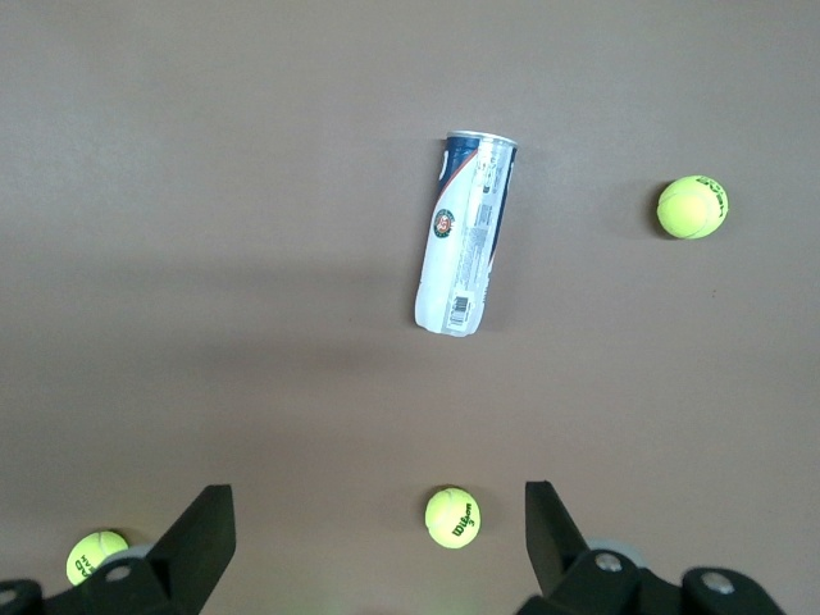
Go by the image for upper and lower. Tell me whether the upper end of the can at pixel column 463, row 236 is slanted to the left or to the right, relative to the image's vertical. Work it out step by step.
Ends: upper column 485, row 133; lower column 442, row 334
Result: Right.
